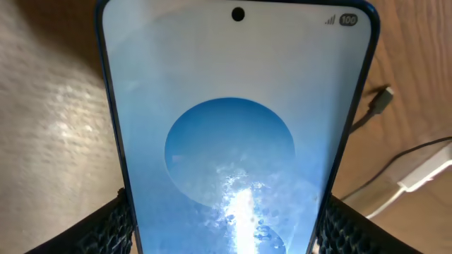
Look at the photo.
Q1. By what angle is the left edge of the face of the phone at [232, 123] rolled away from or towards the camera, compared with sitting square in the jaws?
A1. 0 degrees

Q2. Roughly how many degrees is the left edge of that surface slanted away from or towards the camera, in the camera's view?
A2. 1 degree towards

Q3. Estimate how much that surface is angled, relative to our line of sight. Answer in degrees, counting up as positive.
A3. -24

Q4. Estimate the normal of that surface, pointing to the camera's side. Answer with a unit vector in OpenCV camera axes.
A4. [-0.01, 0.42, -0.91]

